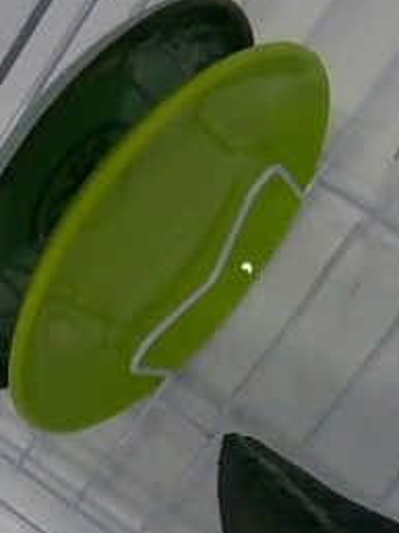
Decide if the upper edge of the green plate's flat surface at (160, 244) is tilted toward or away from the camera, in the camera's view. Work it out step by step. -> Normal (right, down, forward): x=0.75, y=0.54, z=-0.38
Result: Toward.
